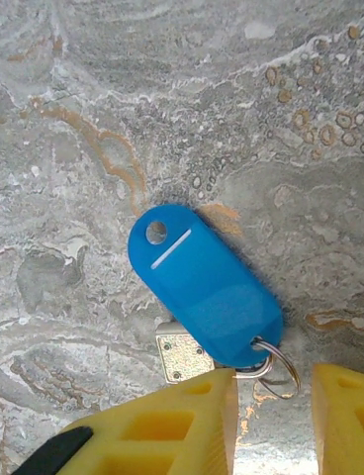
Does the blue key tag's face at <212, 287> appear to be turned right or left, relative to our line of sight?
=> Left.
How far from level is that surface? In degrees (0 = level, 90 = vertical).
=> 17 deg.
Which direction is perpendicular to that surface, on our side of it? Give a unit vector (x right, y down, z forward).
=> x=-0.36, y=-0.01, z=-0.93
